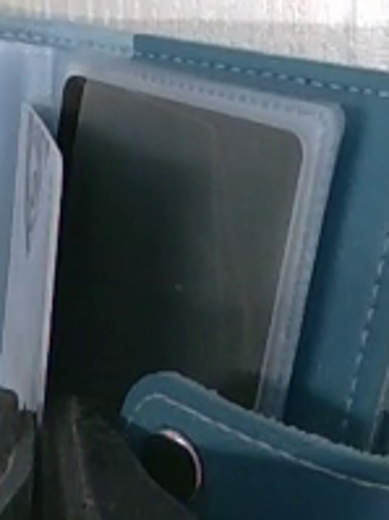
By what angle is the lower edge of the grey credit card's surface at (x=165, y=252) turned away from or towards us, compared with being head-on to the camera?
away from us by 4 degrees
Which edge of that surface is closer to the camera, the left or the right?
the right edge
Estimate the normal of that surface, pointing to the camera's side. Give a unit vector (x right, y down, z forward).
[-0.67, 0.06, -0.74]
